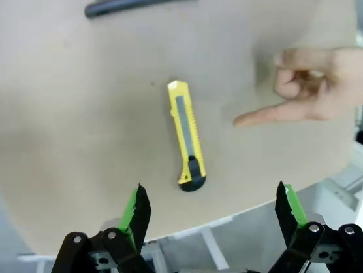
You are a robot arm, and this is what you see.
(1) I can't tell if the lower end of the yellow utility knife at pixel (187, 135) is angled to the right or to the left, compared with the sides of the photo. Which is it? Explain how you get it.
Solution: Ends: lower (197, 190); upper (178, 79)
Result: right
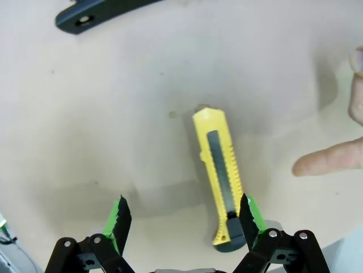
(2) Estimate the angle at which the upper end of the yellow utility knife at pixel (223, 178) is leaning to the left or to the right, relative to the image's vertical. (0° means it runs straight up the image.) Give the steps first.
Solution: Ends: upper (208, 106); lower (234, 250)
Result: left by 10°
